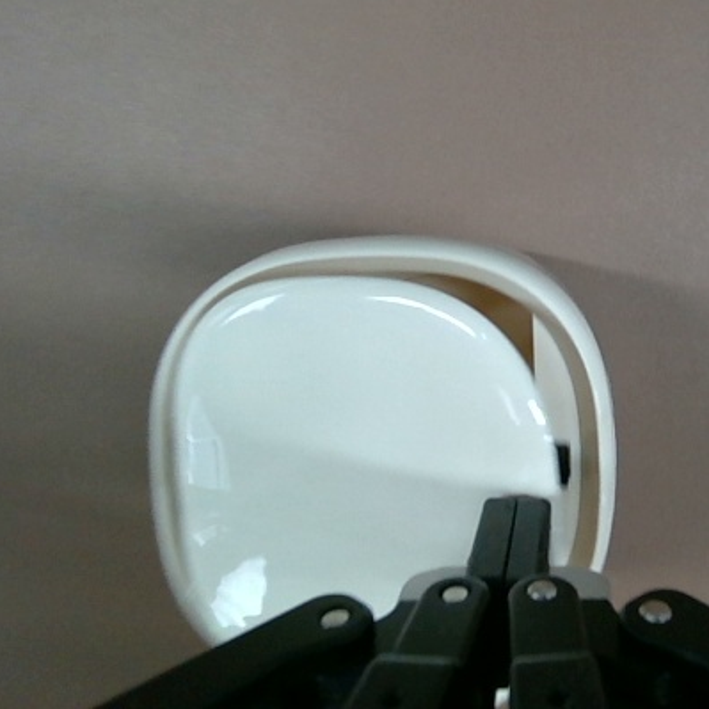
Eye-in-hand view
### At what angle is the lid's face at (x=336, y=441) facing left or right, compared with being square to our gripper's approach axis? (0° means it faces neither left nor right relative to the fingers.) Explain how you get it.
Normal (right, down, forward): (-0.33, 0.22, -0.92)
Fingers: (0.29, -0.22, 0.93)
Result: 2 deg left

